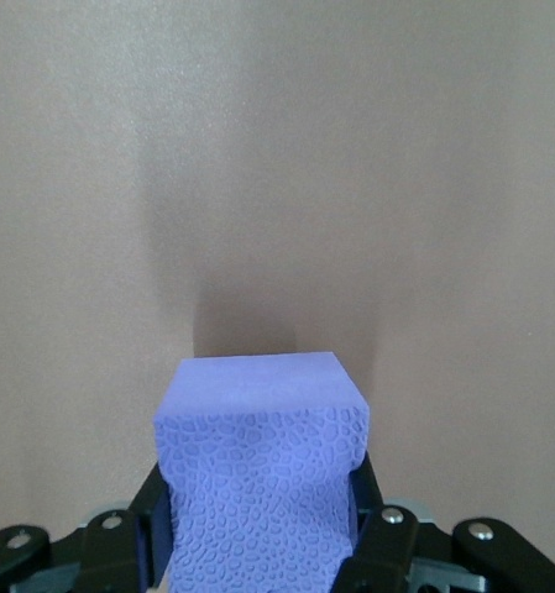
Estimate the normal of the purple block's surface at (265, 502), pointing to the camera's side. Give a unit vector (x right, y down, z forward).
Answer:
x=0.03, y=0.10, z=-0.99
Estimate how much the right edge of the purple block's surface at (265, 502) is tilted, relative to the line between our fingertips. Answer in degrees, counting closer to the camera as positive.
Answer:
-4
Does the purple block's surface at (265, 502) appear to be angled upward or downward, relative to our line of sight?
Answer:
Down.
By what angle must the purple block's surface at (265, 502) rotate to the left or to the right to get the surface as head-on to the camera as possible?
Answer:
Turn it left by 1 degree.
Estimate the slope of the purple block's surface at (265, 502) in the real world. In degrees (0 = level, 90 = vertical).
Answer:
4 degrees.
